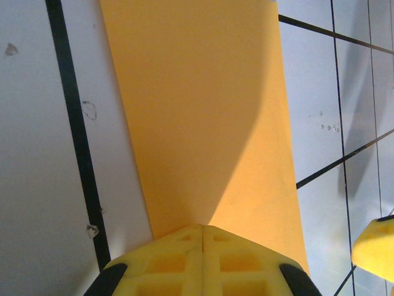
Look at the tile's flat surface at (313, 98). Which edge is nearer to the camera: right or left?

the left edge

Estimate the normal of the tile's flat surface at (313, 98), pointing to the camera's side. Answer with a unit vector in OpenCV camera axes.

x=0.65, y=-0.01, z=-0.76

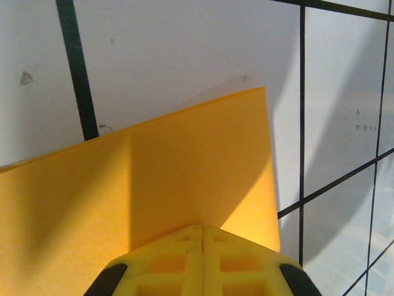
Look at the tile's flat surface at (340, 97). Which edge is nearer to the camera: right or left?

the left edge

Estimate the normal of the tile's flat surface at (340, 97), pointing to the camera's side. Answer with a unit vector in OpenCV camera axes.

x=0.57, y=0.14, z=-0.81

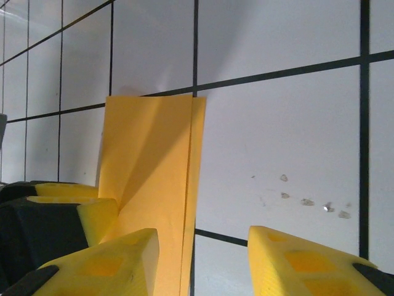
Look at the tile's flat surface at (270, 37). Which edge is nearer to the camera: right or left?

the right edge

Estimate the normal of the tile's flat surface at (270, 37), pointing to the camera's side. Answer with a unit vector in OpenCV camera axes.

x=-0.58, y=-0.03, z=-0.81

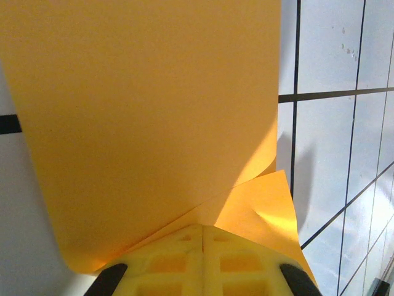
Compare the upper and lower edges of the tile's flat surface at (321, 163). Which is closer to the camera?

the upper edge

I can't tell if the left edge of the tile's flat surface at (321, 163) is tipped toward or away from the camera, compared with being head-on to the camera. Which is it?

toward the camera

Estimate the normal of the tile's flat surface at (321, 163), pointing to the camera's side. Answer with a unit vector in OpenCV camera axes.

x=0.66, y=0.13, z=-0.74

